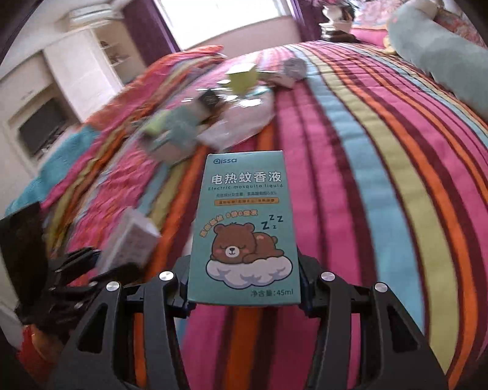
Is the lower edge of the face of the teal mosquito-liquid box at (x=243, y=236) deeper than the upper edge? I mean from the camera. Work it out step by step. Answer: Normal (right, down, forward): x=-0.08, y=-0.52, z=-0.85
Result: no
